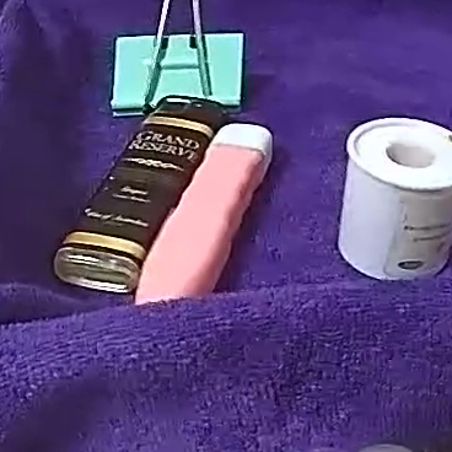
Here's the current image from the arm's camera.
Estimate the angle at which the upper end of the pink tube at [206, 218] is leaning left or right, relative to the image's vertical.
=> 28 deg right
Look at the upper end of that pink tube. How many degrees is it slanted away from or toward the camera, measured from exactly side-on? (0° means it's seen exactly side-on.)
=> 49 deg away
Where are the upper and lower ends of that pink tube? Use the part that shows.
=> [258, 124] and [158, 314]
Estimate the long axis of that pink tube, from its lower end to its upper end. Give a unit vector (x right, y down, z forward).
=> [0.29, -0.61, 0.74]
